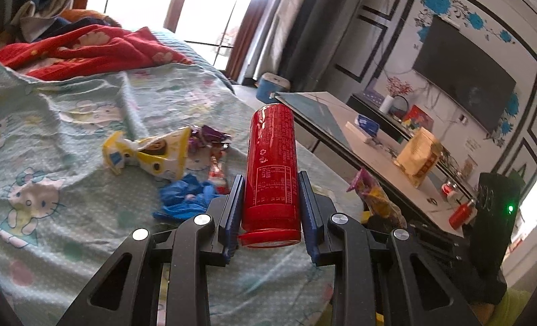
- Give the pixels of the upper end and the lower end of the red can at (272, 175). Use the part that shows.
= (271, 102) and (272, 248)
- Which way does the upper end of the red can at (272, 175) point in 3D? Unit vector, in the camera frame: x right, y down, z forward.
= [0.00, -0.83, 0.56]
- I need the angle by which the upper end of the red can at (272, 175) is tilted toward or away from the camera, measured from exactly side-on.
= Away by 35 deg.
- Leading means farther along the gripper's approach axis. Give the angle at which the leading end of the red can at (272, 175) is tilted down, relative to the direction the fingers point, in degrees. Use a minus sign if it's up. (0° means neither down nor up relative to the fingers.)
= -32
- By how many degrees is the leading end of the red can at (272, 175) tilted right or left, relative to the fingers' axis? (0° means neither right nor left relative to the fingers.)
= 0 deg.
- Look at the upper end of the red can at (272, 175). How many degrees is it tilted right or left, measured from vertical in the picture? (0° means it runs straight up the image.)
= Left by 1 deg.
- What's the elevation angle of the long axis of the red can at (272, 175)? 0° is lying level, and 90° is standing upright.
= 14 deg.
